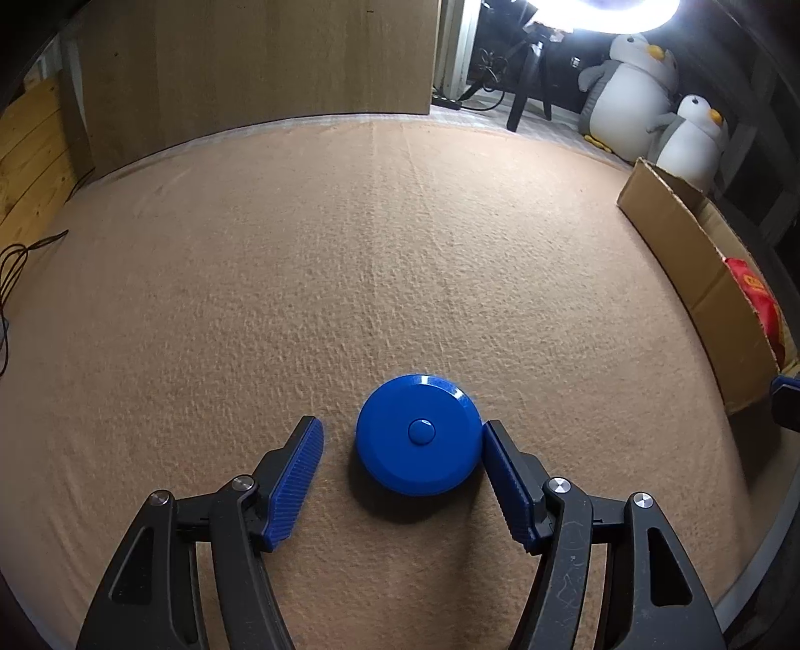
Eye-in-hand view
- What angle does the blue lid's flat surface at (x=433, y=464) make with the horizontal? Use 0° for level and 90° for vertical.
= 9 degrees.
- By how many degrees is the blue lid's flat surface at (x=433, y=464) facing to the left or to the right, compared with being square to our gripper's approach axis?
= 0 degrees.
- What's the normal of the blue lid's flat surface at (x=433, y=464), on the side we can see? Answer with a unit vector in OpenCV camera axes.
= [0.01, -0.41, -0.91]
